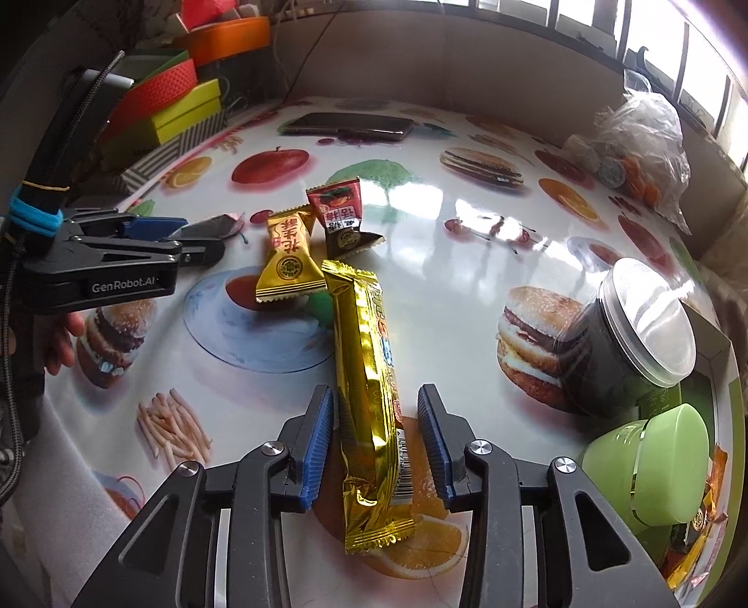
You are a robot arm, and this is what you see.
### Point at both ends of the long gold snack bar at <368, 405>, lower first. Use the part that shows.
<382, 550> and <356, 257>

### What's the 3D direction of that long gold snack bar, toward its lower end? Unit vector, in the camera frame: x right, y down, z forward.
[0.09, 0.88, -0.47]

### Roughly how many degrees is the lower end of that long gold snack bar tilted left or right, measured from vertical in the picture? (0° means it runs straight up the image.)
right by 5 deg

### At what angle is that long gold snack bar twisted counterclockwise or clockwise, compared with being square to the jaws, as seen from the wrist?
counterclockwise by 7 deg

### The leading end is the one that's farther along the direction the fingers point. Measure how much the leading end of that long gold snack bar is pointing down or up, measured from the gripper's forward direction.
up by 50 deg

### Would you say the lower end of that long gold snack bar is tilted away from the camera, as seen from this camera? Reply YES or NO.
NO

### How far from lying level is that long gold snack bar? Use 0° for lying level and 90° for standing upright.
8 deg

